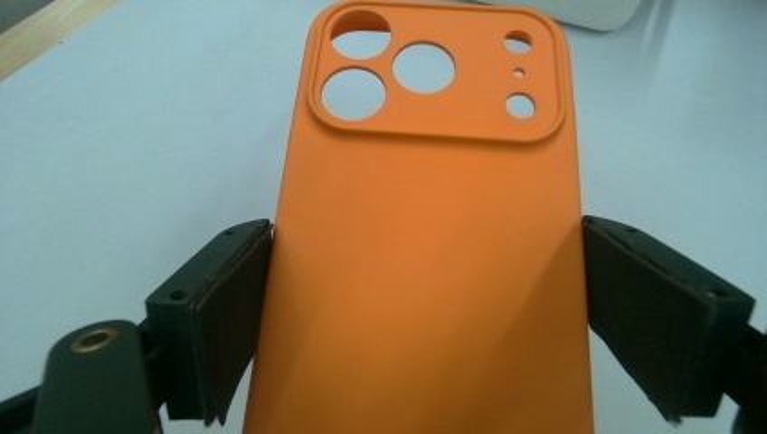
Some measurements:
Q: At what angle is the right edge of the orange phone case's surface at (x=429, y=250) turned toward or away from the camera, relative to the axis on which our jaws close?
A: toward by 1°
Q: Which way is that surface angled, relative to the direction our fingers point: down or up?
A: up
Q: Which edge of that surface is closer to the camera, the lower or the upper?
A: lower
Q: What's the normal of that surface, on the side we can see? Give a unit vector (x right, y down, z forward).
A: (-0.02, -0.28, -0.96)
